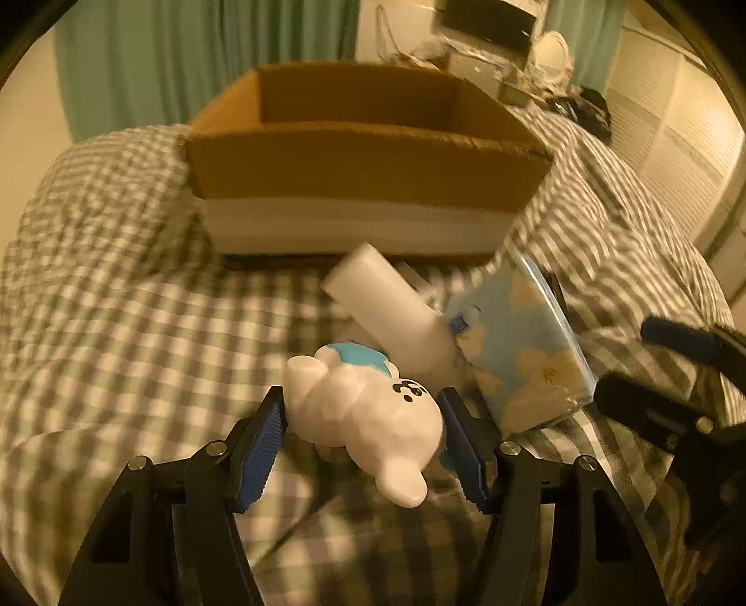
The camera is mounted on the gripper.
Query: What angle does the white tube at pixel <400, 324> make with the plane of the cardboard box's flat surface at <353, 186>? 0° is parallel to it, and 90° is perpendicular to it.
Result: 37°
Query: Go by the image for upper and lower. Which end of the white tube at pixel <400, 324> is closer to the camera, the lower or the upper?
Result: upper
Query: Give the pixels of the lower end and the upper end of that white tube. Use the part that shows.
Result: <456, 388> and <342, 260>
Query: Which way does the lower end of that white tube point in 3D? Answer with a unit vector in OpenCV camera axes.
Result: (0.67, 0.73, 0.13)
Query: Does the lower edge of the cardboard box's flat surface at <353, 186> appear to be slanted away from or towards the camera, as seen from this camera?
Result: away
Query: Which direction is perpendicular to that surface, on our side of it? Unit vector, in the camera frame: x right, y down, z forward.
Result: (0.10, 0.83, -0.55)
